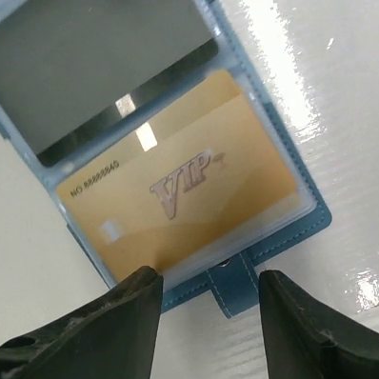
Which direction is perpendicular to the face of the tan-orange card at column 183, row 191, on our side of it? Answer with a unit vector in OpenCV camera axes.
[-0.10, 0.19, -0.98]
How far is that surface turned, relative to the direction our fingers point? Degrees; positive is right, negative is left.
-2
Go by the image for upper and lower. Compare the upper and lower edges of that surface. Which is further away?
Lower.
